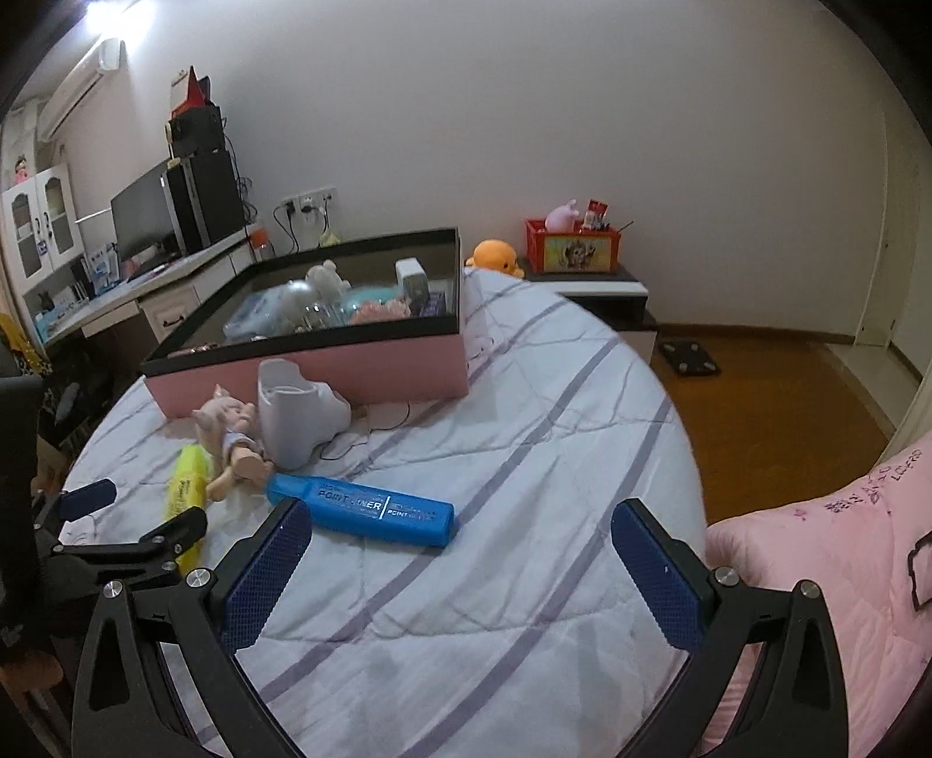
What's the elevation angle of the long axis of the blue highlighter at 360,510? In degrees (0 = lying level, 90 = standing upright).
2°
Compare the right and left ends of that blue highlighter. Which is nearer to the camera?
the right end
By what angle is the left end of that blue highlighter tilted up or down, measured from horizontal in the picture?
16° up
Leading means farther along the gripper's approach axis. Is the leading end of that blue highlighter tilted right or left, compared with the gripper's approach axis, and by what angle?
74° left
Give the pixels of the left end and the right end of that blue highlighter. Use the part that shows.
269,480 and 454,534
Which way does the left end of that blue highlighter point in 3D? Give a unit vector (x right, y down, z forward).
[-0.96, -0.11, 0.24]
